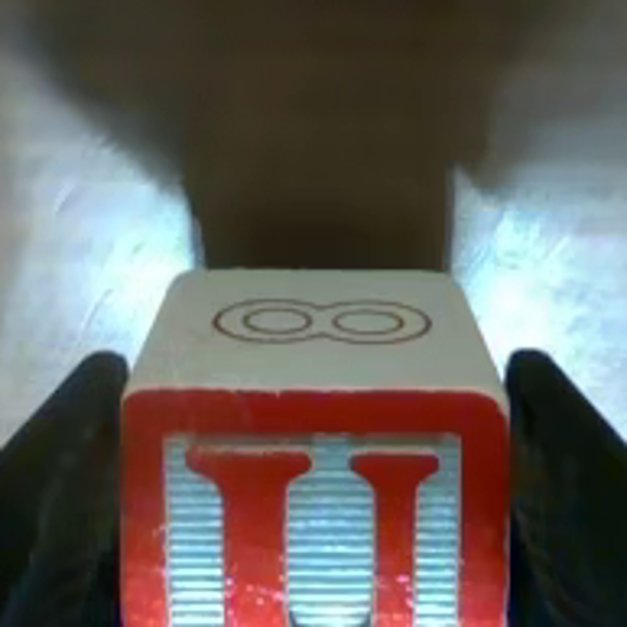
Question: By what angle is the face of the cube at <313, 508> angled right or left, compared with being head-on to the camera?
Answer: 0°

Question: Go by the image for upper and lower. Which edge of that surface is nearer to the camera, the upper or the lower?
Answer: the upper edge

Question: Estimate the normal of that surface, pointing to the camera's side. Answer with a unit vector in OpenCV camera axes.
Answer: (0.00, 0.33, -0.94)

